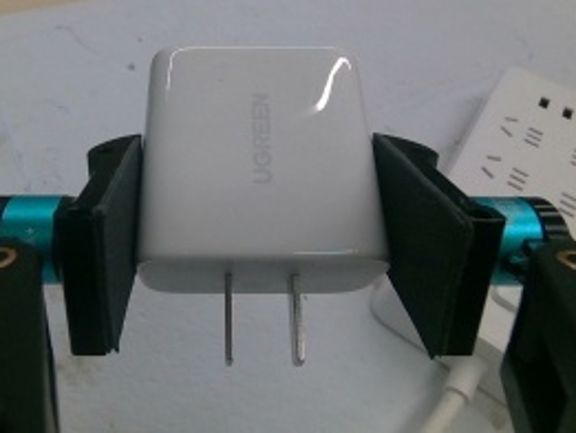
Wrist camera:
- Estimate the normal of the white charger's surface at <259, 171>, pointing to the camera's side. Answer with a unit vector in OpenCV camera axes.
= [0.14, -0.41, -0.90]
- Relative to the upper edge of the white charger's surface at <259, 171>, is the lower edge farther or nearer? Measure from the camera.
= Nearer.
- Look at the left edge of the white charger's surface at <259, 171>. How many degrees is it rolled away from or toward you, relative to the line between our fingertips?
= 0 deg.
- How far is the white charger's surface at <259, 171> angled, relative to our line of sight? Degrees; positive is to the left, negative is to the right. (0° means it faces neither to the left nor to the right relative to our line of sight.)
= -6
